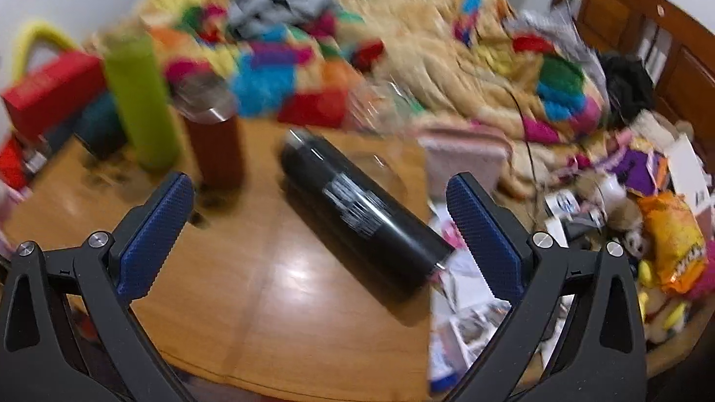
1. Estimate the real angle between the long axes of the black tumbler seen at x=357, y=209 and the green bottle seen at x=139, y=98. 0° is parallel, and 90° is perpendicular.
87°
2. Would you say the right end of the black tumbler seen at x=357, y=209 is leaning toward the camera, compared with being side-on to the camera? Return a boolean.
True
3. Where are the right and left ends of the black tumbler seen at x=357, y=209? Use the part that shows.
x=432, y=278 and x=283, y=136
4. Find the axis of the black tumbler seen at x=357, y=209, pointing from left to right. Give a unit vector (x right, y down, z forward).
[0.67, 0.64, -0.37]
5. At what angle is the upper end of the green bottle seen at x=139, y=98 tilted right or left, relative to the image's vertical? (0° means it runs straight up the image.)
16° left
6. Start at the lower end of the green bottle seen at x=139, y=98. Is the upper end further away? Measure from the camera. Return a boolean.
False
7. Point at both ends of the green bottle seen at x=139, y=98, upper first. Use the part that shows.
x=122, y=24 and x=163, y=170
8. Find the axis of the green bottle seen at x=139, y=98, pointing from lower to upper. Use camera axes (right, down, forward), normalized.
[0.12, -0.64, -0.76]
